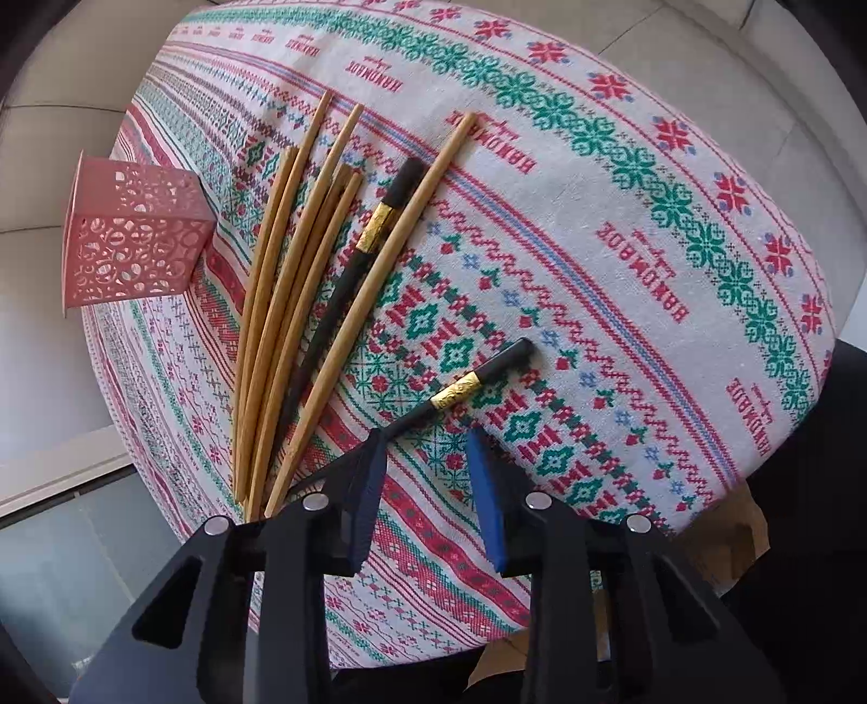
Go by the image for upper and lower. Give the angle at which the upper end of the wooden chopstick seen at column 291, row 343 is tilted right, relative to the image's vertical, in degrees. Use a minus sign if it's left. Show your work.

Ends: upper column 359, row 173; lower column 250, row 521
Result: 18

